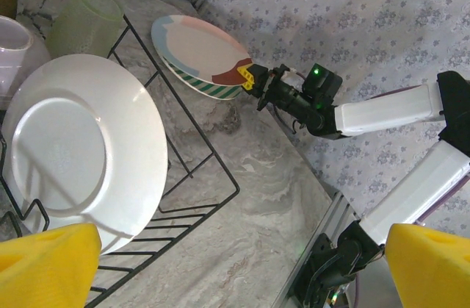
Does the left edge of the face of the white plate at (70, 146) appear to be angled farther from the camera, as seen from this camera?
Yes.

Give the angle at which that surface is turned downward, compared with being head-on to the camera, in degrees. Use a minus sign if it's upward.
3

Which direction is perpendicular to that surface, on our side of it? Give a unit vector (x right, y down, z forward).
(-0.29, 0.06, -0.96)

